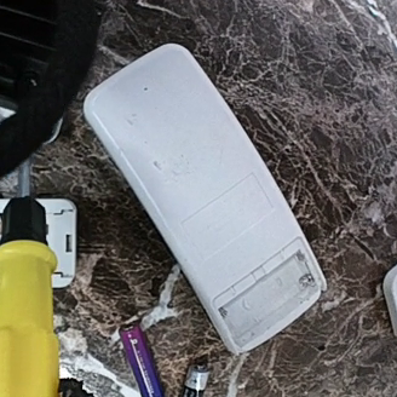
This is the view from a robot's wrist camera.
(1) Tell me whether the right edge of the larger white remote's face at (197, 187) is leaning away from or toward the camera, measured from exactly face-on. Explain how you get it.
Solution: Normal (right, down, forward): x=0.25, y=-0.02, z=-0.97
Result: away from the camera
